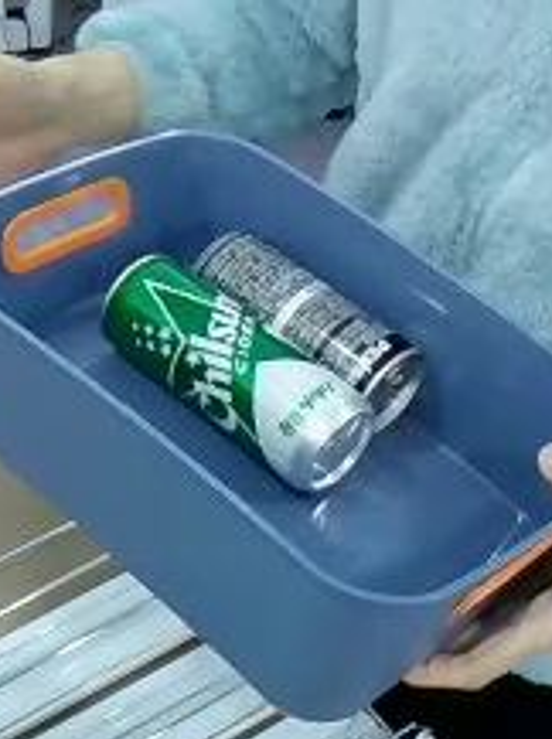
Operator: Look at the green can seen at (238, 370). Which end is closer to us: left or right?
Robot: The right end
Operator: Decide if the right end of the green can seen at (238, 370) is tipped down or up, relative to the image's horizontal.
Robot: Down
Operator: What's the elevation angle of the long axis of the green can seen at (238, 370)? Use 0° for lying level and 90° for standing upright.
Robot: 2 deg
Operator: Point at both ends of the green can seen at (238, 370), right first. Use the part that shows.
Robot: (358, 462) and (114, 283)
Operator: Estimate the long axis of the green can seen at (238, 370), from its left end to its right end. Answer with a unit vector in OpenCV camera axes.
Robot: (0.72, 0.53, -0.45)
